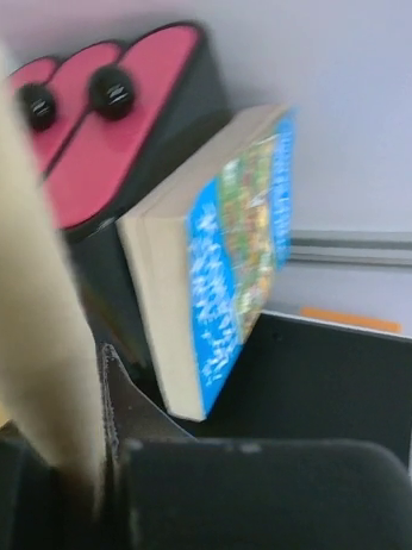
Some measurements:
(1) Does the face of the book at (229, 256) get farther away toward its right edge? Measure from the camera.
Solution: yes
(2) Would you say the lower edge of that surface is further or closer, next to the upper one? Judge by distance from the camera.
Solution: further
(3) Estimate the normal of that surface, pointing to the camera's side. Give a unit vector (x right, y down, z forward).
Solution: [0.93, 0.12, -0.36]
